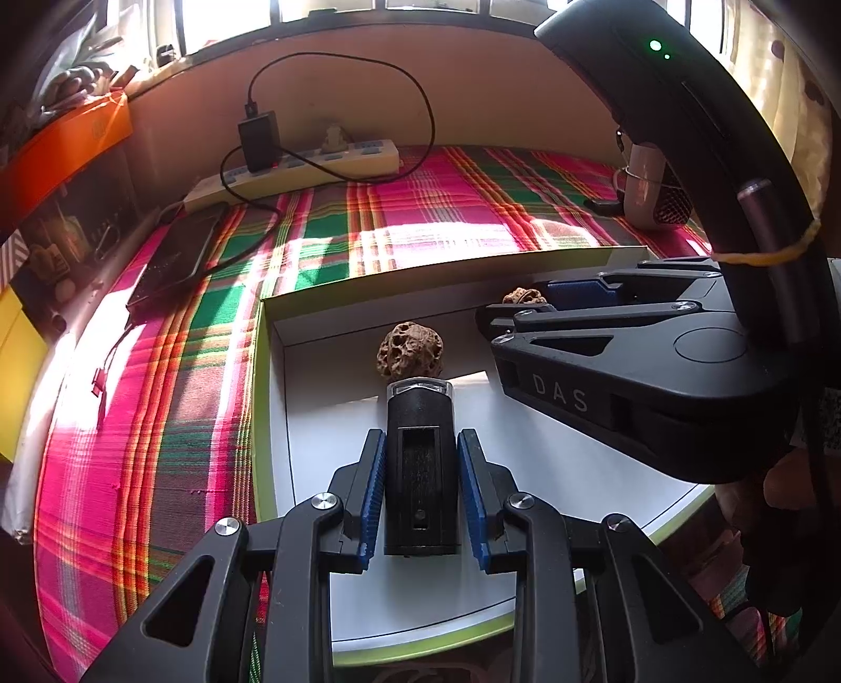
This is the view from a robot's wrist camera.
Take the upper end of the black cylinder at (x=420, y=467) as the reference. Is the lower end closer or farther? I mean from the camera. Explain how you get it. Ends: lower (x=422, y=556); upper (x=418, y=377)
Axis, upper to lower (right, down, forward): (0.02, 0.80, -0.60)
Result: Closer
